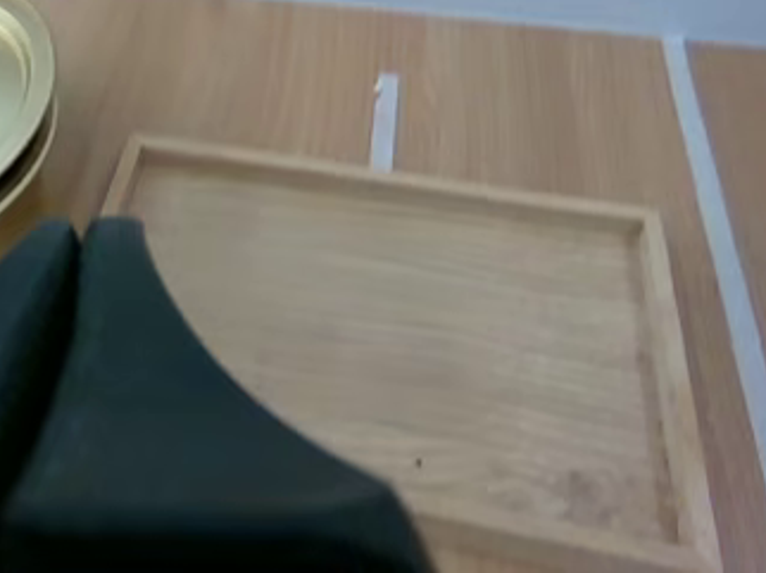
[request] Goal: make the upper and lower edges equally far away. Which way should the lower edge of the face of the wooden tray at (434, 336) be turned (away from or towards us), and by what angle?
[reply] turn it 28 deg away from us
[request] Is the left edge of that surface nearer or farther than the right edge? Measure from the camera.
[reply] nearer
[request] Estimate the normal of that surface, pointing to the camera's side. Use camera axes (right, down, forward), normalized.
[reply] x=0.12, y=-0.50, z=-0.86
